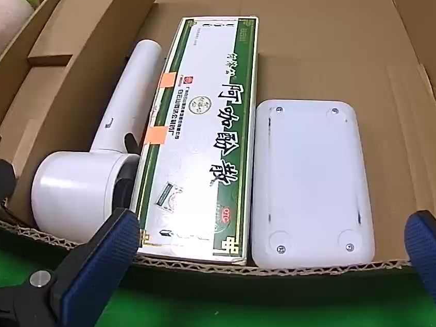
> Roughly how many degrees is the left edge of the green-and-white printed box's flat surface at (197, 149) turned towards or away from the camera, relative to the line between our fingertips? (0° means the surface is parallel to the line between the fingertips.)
Towards by 1°.
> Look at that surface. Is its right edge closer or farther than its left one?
Closer.
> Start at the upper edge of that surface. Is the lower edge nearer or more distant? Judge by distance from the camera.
Nearer.
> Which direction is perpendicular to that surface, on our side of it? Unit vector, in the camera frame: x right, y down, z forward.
x=-0.11, y=-0.46, z=-0.88
